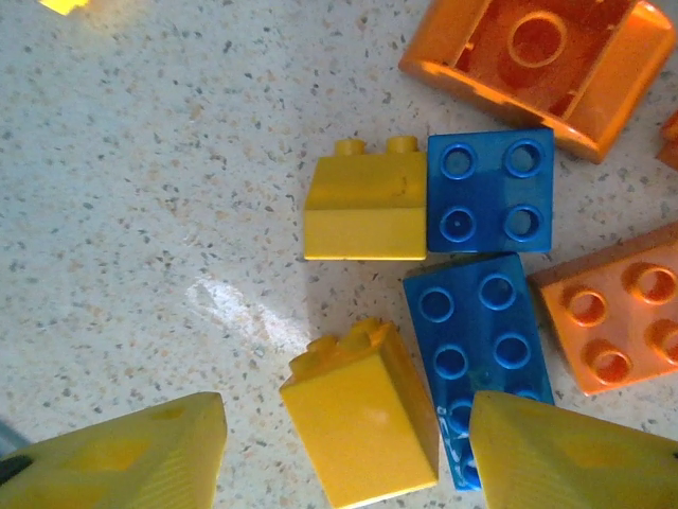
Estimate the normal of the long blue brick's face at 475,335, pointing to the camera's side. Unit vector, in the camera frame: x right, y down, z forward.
x=-0.24, y=0.07, z=-0.97
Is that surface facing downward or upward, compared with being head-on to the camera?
downward
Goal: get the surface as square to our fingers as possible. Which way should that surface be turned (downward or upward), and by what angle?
turn it downward by 21°
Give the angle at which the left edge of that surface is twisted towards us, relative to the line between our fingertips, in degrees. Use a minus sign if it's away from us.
-13
